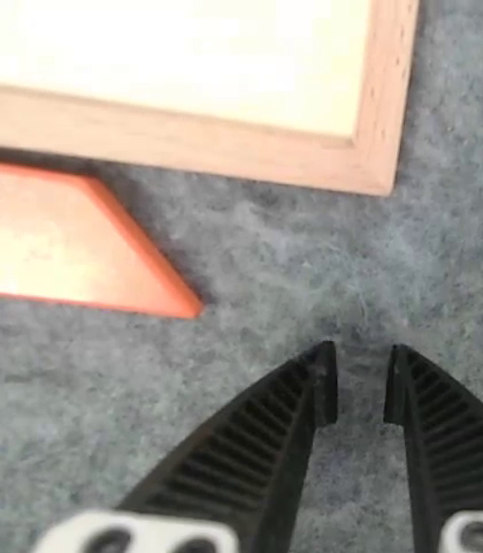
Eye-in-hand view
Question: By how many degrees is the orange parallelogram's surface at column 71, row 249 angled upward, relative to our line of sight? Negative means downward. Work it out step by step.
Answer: Normal (right, down, forward): x=-0.11, y=0.20, z=-0.98
Result: -9

